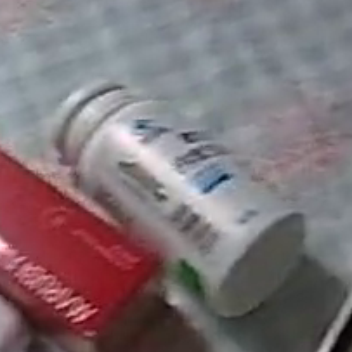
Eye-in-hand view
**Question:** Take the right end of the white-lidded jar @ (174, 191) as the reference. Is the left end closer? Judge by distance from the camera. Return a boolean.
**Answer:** false

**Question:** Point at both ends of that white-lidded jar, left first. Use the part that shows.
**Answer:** (66, 99) and (281, 284)

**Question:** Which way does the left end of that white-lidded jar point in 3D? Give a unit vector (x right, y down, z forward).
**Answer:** [-0.66, -0.57, 0.49]

